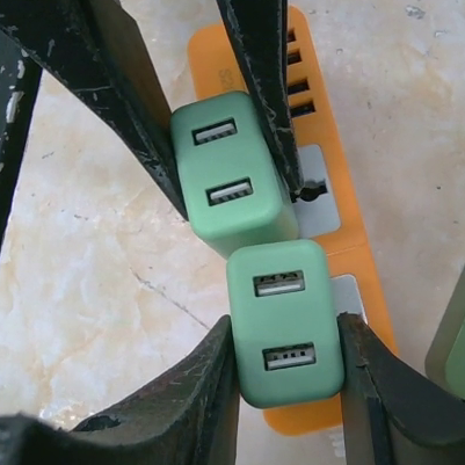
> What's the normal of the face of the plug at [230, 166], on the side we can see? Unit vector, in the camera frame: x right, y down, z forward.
[-0.22, -0.24, -0.95]
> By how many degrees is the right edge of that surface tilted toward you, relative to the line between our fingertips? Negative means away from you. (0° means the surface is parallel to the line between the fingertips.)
5
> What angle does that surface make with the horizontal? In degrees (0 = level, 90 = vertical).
7°
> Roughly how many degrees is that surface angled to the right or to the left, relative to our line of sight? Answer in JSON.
{"direction": "left", "degrees": 13}
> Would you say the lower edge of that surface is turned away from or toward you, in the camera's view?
toward
